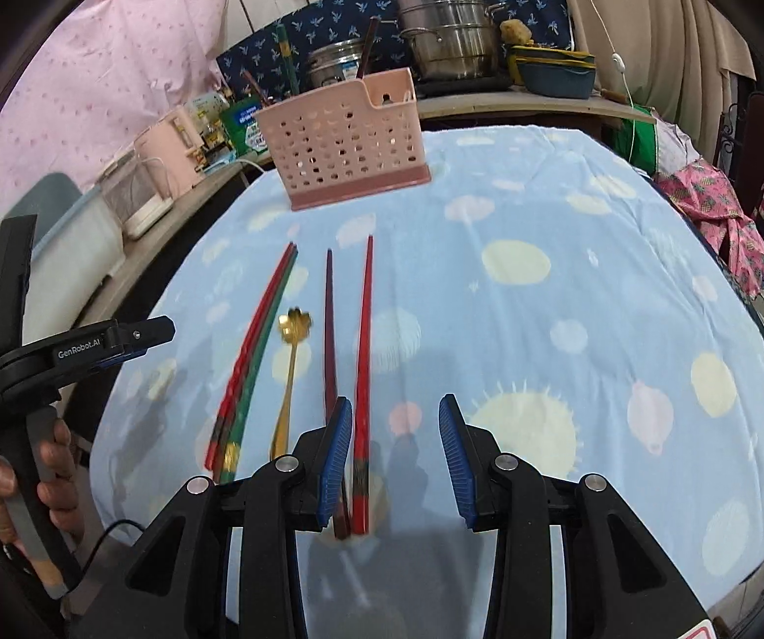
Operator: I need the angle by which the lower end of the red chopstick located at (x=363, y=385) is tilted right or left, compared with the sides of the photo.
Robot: 2° left.
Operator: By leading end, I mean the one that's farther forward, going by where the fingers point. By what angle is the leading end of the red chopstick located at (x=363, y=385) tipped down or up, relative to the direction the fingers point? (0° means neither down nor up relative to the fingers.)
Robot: 35° up.
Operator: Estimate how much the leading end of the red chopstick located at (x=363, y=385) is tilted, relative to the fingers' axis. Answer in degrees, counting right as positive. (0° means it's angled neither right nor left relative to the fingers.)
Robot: -2
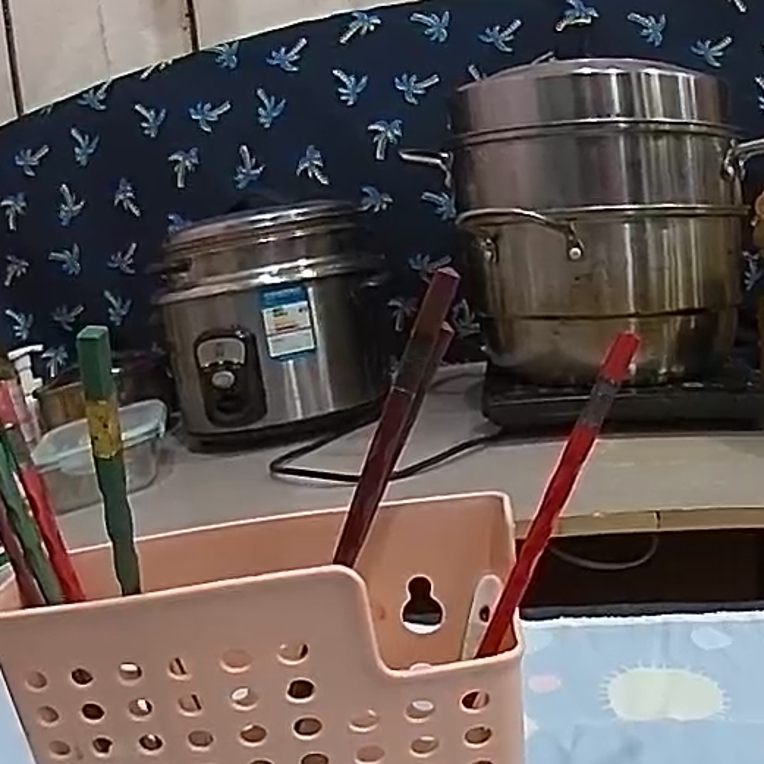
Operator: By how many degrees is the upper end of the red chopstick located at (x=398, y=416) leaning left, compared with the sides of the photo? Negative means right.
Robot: -21
